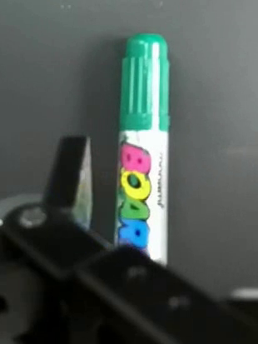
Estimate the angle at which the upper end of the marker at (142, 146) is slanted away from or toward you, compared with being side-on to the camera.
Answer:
0 degrees
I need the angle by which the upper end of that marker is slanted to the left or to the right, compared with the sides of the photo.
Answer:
right by 1 degree
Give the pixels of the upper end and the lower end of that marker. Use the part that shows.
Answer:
(143, 34) and (141, 263)
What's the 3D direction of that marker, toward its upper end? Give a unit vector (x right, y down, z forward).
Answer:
x=0.01, y=-1.00, z=-0.03
